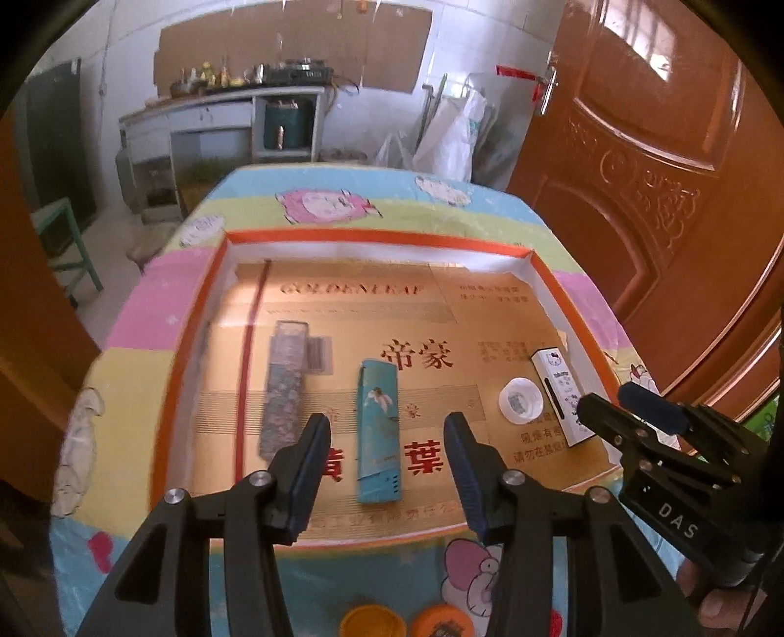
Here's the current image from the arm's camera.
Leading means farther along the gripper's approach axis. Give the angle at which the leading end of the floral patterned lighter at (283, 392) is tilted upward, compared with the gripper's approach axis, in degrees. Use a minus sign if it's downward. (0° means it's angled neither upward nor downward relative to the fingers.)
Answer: 41
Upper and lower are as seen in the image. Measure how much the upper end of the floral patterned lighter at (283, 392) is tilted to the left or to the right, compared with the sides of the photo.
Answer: 6 degrees to the right
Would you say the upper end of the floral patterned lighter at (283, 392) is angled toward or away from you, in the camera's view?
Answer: Away from me
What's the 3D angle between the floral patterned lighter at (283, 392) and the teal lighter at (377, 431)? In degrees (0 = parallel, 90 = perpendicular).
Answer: 2 degrees
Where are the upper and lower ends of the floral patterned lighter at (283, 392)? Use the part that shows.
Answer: (292, 320) and (277, 464)
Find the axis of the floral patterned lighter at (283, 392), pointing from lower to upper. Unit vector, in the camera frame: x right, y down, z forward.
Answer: (-0.06, -0.79, 0.61)
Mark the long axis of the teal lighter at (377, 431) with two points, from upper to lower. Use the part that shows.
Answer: (376, 359) and (380, 503)
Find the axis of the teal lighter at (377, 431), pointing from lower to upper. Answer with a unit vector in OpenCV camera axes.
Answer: (-0.04, -0.77, 0.64)
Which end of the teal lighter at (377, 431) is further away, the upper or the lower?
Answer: The upper end
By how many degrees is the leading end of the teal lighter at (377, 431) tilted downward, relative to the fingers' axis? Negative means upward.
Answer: -39
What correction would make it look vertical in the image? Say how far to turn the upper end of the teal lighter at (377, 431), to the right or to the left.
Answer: Turn it 2 degrees to the right
